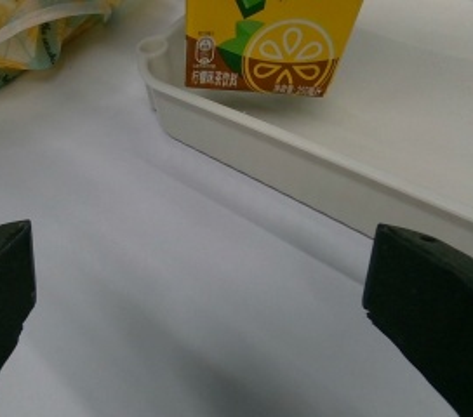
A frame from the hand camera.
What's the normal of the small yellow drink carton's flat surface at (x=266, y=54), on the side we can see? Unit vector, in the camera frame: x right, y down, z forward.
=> (-0.01, 0.70, -0.71)
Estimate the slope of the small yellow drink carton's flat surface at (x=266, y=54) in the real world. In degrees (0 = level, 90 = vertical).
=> 78°
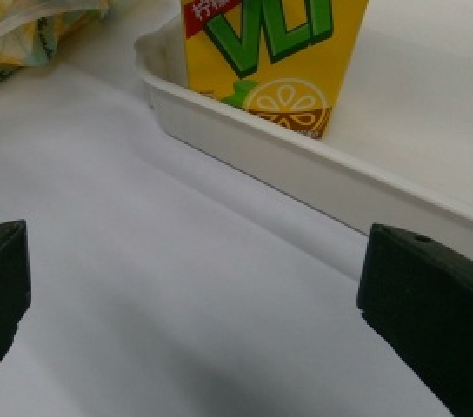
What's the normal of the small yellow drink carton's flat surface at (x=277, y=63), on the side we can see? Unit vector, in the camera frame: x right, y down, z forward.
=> (-0.05, 0.79, -0.61)
